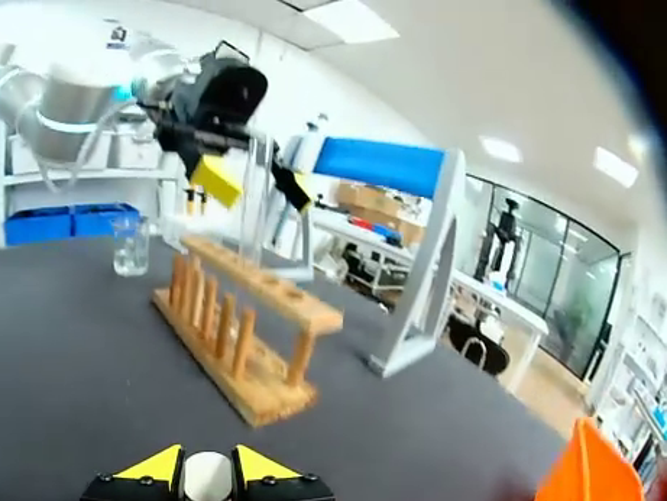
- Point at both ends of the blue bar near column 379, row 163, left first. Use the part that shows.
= column 314, row 154 and column 443, row 179
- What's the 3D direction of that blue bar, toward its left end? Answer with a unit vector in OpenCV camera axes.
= x=-0.73, y=-0.30, z=0.62
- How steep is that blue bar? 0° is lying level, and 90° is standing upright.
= 1 degree
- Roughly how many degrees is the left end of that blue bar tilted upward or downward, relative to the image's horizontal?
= up by 11 degrees
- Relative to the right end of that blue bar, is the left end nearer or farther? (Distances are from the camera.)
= farther
